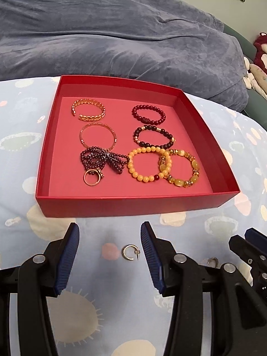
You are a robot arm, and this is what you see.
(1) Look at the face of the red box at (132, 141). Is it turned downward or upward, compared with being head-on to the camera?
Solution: upward
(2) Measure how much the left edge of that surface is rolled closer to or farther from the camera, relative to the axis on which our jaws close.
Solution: 8 degrees closer to the camera
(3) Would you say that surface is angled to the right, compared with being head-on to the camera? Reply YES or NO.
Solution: YES
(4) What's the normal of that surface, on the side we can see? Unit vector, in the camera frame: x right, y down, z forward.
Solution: [0.27, -0.53, -0.81]
